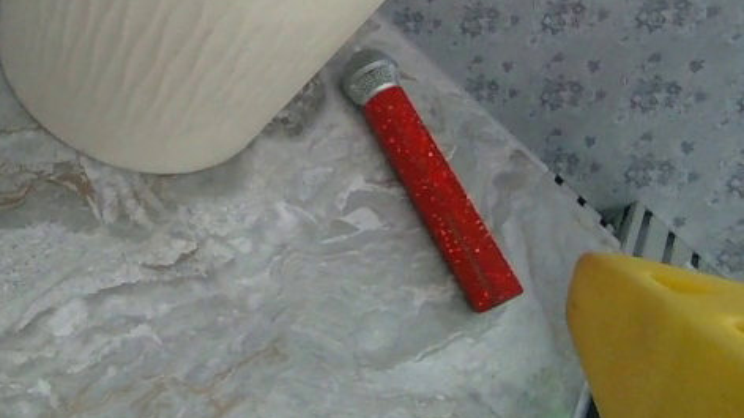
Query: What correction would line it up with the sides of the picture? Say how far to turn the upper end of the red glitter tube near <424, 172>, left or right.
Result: Turn it 30 deg right.
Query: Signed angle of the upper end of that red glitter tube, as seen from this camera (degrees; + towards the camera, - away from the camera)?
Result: -11
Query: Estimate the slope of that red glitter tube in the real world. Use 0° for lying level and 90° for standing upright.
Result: 2 deg.
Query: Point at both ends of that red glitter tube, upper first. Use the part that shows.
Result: <355, 55> and <500, 304>
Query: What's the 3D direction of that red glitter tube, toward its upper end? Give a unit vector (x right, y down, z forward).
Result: x=-0.45, y=-0.88, z=0.17
